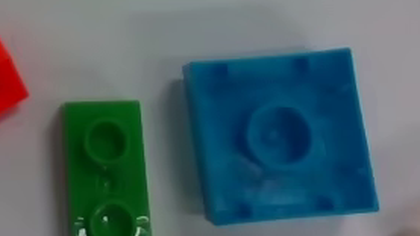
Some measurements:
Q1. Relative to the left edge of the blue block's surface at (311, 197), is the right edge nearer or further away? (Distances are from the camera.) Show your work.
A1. Normal (right, down, forward): (0.18, -0.01, -0.98)
Result: further away

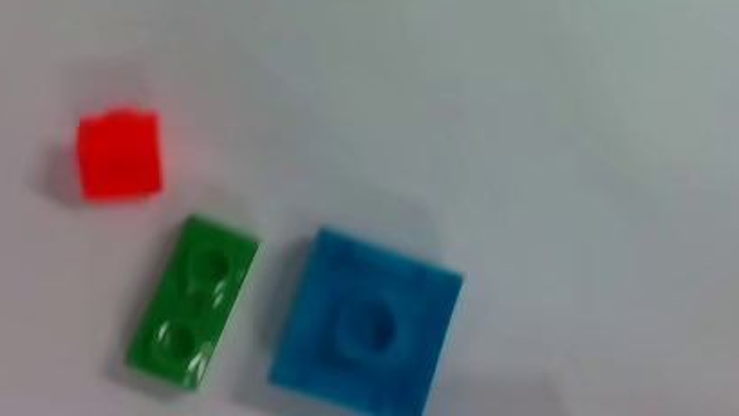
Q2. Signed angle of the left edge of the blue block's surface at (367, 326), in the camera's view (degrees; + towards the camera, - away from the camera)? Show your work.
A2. Normal (right, down, forward): (0.10, -0.01, -1.00)
Result: 6

